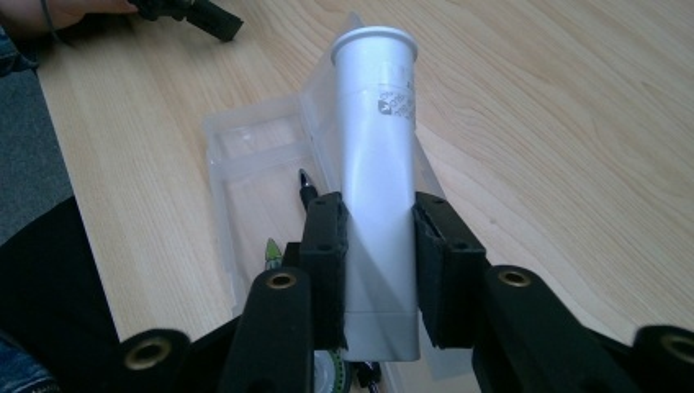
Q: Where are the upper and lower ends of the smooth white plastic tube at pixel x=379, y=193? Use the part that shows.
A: x=378, y=26 and x=380, y=360
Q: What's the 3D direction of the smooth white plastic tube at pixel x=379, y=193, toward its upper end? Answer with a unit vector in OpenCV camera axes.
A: x=0.01, y=-0.99, z=0.15
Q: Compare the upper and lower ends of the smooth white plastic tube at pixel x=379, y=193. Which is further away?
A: The upper end.
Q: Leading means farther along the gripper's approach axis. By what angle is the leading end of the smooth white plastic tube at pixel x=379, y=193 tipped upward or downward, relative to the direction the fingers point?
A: 64° upward.
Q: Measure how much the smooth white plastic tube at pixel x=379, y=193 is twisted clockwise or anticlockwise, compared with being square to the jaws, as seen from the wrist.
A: 0°.
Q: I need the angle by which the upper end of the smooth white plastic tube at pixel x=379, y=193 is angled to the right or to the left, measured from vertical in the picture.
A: 0°.
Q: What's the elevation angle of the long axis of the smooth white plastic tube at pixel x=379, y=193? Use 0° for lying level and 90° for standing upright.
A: 17°.
